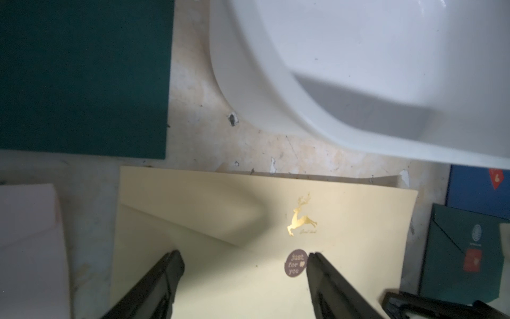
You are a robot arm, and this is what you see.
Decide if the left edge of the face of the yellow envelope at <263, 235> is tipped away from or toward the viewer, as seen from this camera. Toward.
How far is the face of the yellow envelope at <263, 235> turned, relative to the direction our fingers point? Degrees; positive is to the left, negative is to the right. -23
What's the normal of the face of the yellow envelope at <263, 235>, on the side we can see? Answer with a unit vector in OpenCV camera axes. [0.40, 0.05, -0.91]
